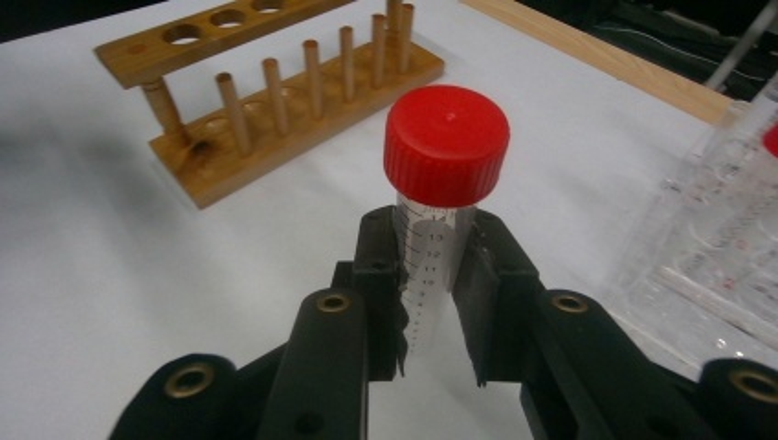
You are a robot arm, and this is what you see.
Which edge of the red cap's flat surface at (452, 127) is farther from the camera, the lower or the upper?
upper
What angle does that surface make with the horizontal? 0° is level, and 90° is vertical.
7 deg
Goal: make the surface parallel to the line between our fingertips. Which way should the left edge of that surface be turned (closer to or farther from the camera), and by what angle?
turn it closer to the camera by 2 deg
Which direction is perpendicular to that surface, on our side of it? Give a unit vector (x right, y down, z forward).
(-0.03, -0.54, -0.84)
